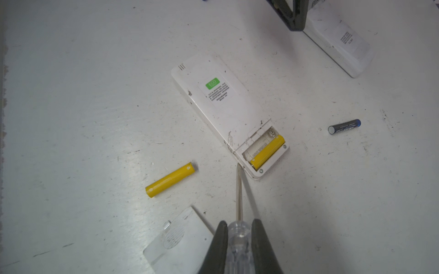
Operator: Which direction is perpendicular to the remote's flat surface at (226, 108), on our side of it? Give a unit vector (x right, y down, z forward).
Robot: [0.13, -0.33, -0.94]
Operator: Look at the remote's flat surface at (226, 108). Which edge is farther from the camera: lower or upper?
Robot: The upper edge.
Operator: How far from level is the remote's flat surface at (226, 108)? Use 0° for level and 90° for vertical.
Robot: 2°.
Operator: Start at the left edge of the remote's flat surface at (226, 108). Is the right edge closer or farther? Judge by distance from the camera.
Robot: Farther.
